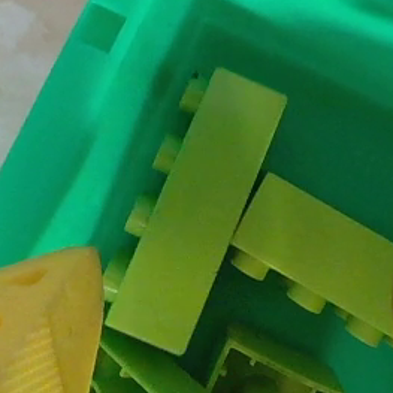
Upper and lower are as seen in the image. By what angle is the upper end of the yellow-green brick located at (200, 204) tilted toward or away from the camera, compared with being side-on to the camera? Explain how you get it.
Ends: upper (251, 81); lower (142, 340)
Axis, lower to upper (right, down, forward): [0.39, -0.92, -0.08]
Result: 5° toward the camera.

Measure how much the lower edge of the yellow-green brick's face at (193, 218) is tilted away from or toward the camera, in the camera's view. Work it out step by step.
Normal (right, down, forward): [-0.06, 0.06, -1.00]
Result: 6° away from the camera.

